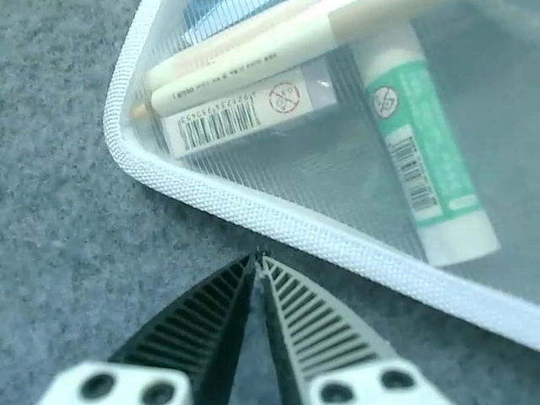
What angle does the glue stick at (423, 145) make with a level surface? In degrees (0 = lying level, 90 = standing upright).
3 degrees
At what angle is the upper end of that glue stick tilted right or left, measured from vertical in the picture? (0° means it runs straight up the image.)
left by 21 degrees
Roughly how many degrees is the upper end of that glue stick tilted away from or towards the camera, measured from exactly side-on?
away by 8 degrees
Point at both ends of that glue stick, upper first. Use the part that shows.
(380, 29) and (466, 260)
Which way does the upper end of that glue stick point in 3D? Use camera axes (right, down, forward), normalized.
(-0.30, -0.95, 0.12)
